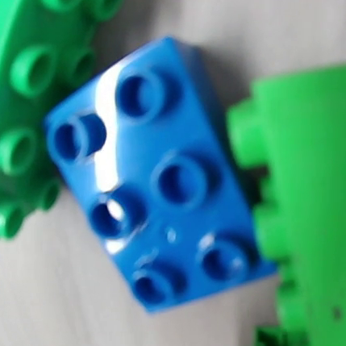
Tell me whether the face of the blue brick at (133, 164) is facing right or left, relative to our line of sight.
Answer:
Left
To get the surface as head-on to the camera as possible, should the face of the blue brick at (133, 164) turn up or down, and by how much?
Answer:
Turn it up by 15°
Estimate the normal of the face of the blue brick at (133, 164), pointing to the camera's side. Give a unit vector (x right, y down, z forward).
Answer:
[-0.29, 0.26, -0.92]
